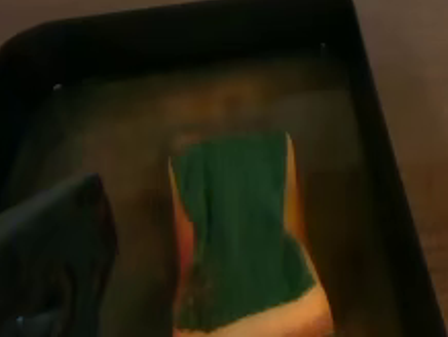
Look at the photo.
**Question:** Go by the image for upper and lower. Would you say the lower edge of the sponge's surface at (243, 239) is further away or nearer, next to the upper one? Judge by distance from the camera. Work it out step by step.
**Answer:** Normal (right, down, forward): [-0.23, -0.68, -0.70]
Result: Nearer

